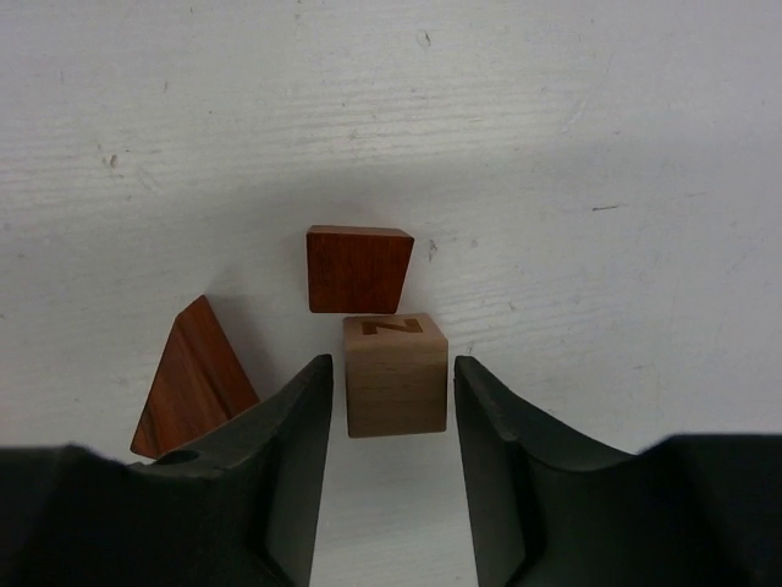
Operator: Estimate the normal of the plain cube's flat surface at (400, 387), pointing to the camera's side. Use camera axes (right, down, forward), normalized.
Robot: x=0.11, y=0.17, z=-0.98
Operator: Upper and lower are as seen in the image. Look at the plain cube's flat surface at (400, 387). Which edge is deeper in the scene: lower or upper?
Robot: Lower.
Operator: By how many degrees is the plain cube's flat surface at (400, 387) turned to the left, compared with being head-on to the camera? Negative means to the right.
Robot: -8
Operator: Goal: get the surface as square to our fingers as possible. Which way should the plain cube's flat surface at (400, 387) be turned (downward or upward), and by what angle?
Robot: Turn it 40° down.
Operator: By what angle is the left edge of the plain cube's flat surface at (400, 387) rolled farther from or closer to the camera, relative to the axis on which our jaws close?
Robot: 8° closer.
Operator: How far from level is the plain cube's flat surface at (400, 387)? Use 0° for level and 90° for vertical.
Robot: 3°.
